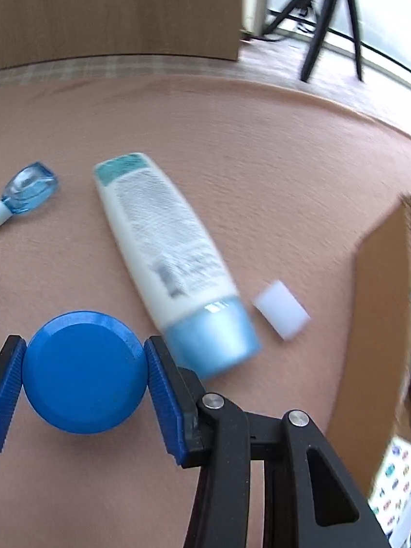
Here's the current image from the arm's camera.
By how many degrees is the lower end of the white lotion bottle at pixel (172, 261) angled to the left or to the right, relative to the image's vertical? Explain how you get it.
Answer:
Ends: lower (226, 370); upper (111, 156)
Result: 28 degrees to the right
